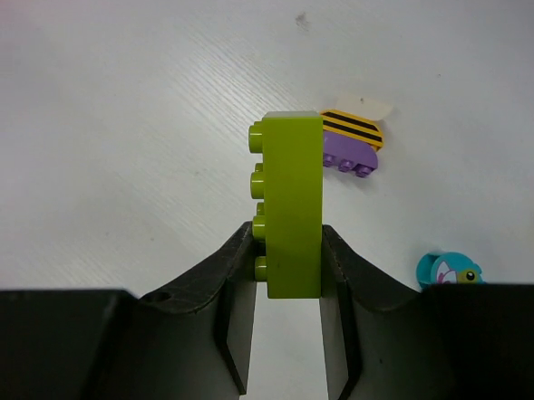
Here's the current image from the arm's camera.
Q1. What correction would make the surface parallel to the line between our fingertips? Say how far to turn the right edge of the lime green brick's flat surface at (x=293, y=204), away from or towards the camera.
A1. Turn it away from the camera by 1°

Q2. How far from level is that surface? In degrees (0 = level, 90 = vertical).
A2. 23°

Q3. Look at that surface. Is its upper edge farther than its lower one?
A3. No

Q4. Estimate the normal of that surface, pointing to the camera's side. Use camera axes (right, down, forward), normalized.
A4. [-0.09, 0.28, -0.96]

